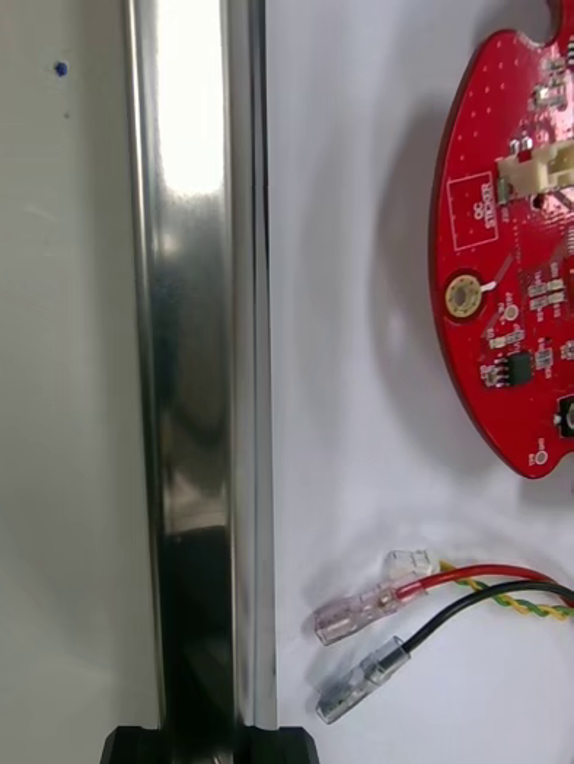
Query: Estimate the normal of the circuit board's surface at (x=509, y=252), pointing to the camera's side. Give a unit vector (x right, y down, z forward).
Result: (0.30, 0.10, -0.95)
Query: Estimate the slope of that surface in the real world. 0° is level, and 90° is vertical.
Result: 7°
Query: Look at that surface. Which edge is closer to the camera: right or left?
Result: left
